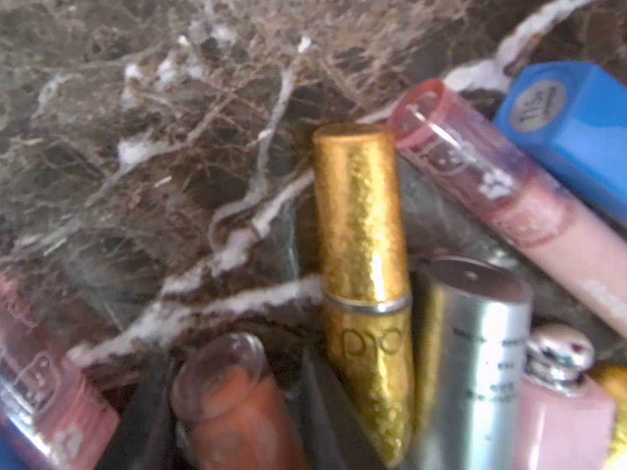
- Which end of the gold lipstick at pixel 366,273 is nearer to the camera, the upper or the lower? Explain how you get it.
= Ends: upper 354,122; lower 382,466
Axis, lower to upper (right, down, forward): x=-0.07, y=-0.93, z=-0.35
Result: The upper end.
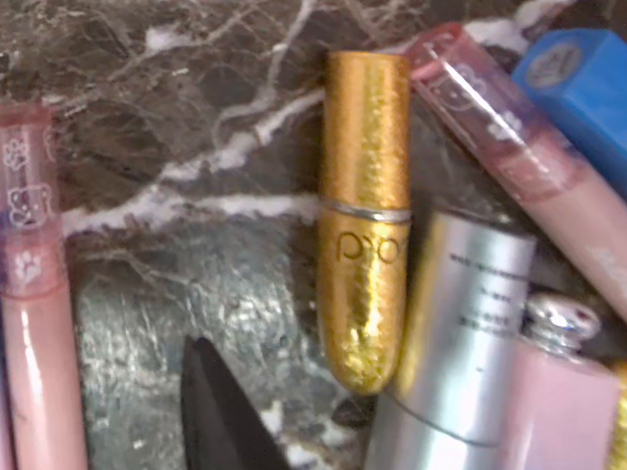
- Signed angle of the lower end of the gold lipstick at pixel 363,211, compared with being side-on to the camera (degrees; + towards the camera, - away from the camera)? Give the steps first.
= Ends: lower 357,393; upper 369,52
Axis, upper to lower (right, down, forward): x=-0.10, y=0.96, z=0.27
Result: -14
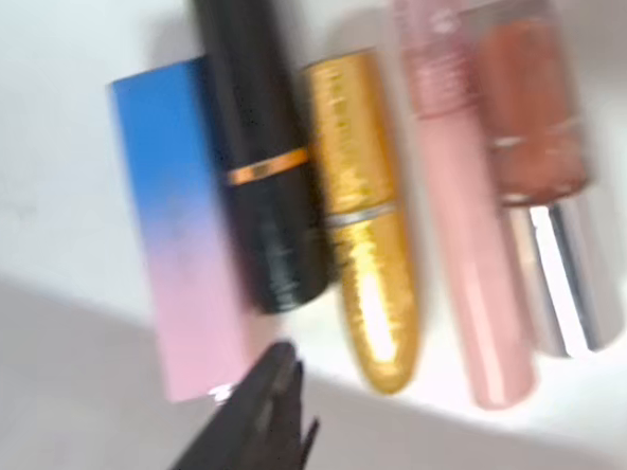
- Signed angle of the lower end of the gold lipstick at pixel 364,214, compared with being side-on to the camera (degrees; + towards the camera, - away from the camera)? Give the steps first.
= Ends: lower 394,393; upper 337,56
Axis, upper to lower (right, down, forward): x=0.22, y=0.95, z=0.22
Result: -13
